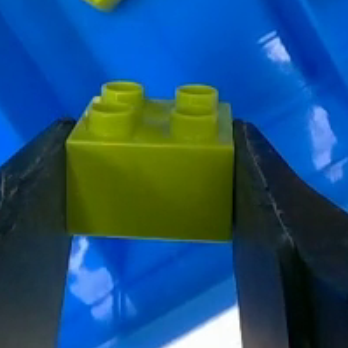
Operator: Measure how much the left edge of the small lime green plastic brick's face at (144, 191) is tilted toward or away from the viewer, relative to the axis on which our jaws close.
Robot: Away from the viewer by 3°
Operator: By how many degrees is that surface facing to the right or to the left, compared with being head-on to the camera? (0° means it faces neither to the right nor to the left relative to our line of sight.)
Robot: To the left by 7°
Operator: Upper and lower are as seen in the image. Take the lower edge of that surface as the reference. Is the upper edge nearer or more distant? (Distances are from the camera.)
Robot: Nearer
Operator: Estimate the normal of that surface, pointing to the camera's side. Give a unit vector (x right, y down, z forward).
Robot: [-0.06, 0.41, -0.91]
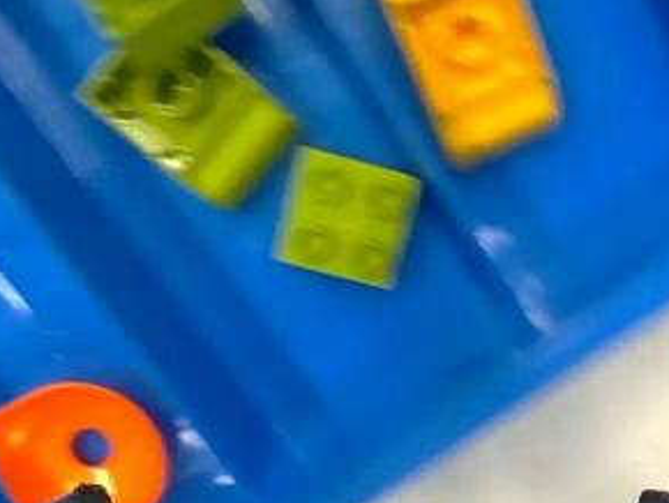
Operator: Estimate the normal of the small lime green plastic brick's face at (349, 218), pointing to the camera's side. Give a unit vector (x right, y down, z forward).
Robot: [-0.04, 0.13, -0.99]
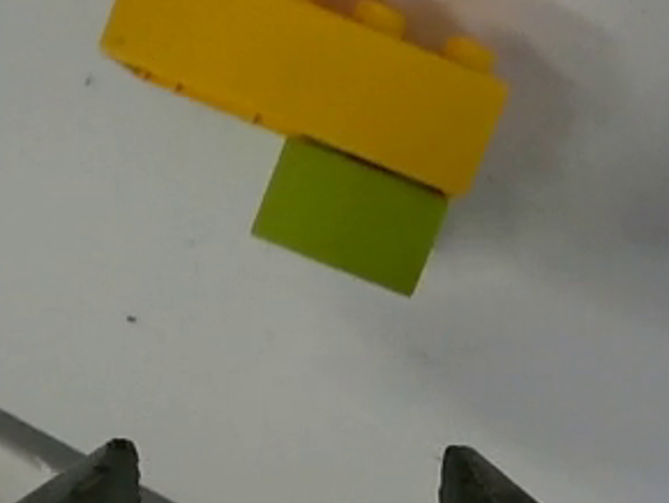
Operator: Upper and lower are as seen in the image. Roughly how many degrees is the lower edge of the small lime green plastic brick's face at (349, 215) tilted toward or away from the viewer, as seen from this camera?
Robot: Away from the viewer by 12°
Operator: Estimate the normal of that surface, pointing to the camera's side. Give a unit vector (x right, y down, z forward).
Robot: [-0.09, 0.24, -0.97]
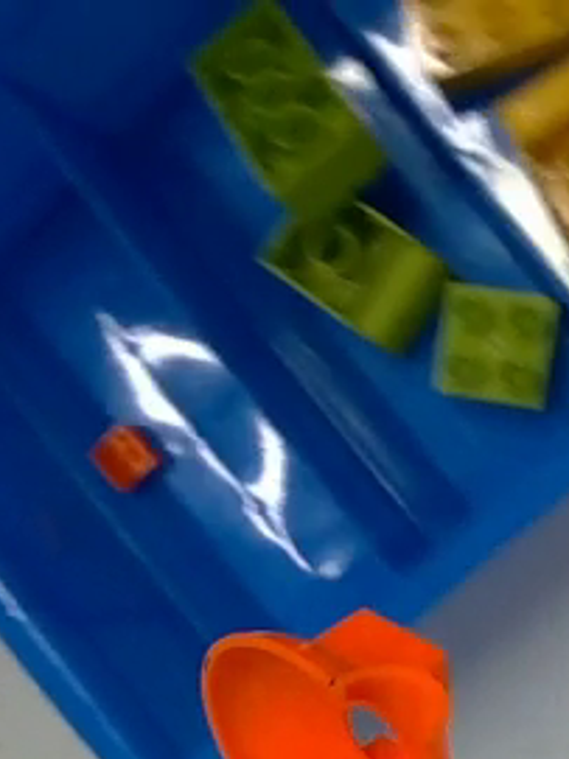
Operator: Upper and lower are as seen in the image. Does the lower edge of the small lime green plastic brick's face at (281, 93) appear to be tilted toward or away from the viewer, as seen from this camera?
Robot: Toward the viewer
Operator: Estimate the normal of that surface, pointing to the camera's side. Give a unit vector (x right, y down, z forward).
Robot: [-0.45, -0.41, -0.79]
